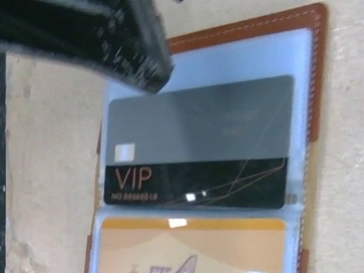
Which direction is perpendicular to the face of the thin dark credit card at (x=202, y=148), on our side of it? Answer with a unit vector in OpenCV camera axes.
(-0.37, -0.23, -0.90)
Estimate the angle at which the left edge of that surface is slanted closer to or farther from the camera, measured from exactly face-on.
20 deg farther
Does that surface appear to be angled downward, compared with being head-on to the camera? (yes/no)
no
